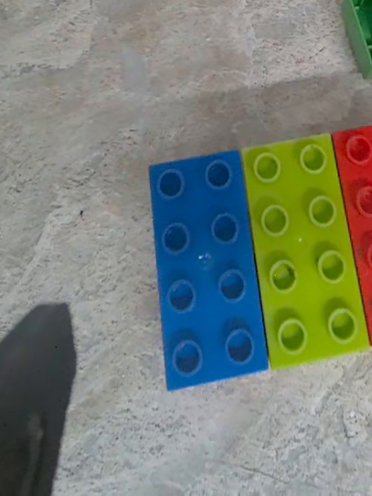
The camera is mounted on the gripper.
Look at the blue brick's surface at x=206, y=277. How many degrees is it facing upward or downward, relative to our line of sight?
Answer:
Downward by 2 degrees
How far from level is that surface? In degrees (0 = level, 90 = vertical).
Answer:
0 degrees
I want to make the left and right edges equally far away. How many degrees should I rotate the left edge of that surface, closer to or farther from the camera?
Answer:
Turn it closer to the camera by 5 degrees
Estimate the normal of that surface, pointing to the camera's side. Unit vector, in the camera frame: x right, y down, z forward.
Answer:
(-0.12, -0.01, -0.99)
